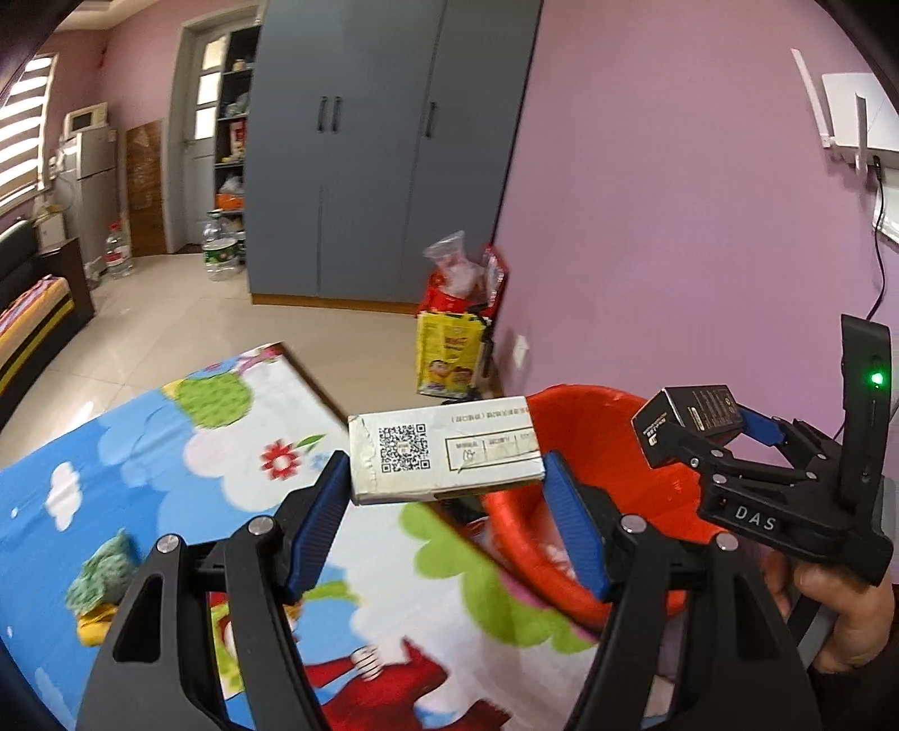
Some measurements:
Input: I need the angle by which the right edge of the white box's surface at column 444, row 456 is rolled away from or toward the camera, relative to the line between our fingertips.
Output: 0°
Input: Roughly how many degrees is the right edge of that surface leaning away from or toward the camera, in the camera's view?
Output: 0°
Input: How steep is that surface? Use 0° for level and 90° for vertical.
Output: 22°
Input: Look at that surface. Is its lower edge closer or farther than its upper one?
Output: Closer
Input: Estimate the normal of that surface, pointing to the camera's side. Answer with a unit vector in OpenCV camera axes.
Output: (0.02, -0.53, -0.85)
